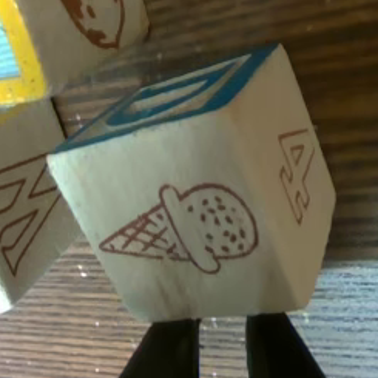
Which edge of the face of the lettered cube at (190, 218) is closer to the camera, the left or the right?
Right

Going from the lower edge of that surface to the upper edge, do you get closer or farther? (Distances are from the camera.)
Closer

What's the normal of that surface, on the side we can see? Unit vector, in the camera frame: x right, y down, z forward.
(-0.33, 0.51, -0.79)

